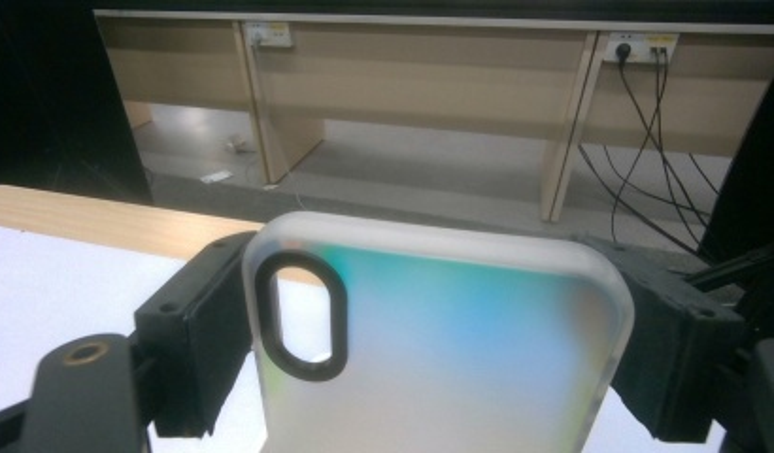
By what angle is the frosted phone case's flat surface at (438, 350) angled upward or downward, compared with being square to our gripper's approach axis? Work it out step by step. Normal (right, down, forward): [-0.11, 0.40, -0.91]
Fingers: [-0.03, -0.31, 0.95]
Result: 6 degrees down
